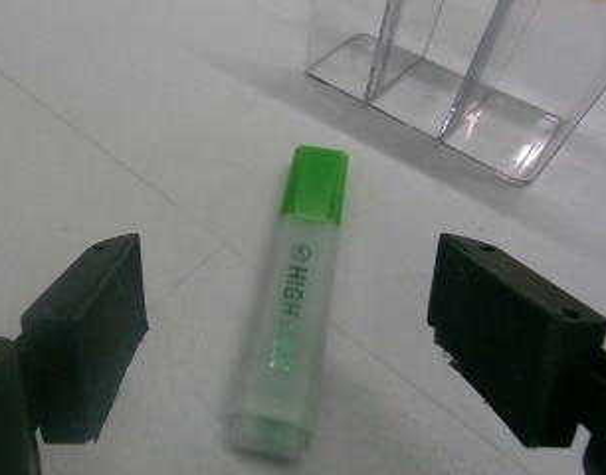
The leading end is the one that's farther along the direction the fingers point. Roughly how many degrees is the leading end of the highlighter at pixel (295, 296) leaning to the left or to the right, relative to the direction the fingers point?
right by 18°
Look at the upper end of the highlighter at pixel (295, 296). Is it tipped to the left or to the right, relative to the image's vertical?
right
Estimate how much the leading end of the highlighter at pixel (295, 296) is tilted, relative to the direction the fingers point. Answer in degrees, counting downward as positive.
-37
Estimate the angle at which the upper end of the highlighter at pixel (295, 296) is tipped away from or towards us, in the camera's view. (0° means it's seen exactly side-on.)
away by 32°
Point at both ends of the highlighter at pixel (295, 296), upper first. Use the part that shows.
(327, 148) and (260, 456)
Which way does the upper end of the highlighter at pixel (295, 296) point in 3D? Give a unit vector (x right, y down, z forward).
(0.18, -0.79, 0.58)
